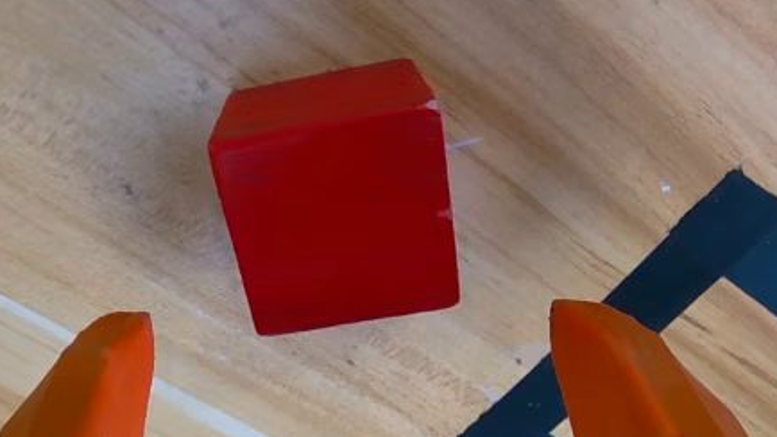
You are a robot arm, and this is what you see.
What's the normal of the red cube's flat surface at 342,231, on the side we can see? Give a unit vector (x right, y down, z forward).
x=0.11, y=0.41, z=-0.91

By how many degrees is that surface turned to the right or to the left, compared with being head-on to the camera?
3° right.

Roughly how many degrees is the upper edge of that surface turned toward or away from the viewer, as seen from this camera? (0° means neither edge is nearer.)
25° toward.

